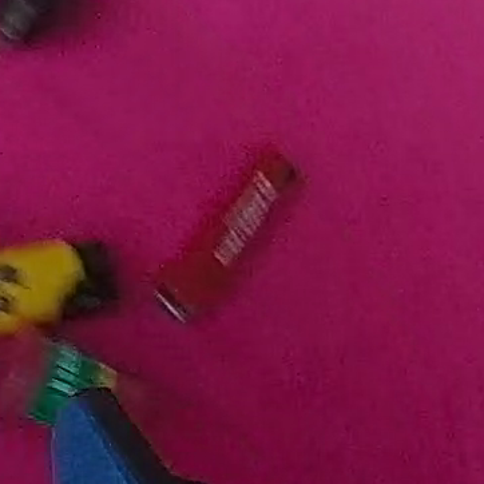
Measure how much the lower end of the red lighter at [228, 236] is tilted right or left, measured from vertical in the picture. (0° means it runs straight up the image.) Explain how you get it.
Ends: lower [167, 310]; upper [286, 159]
Result: 38 deg left.
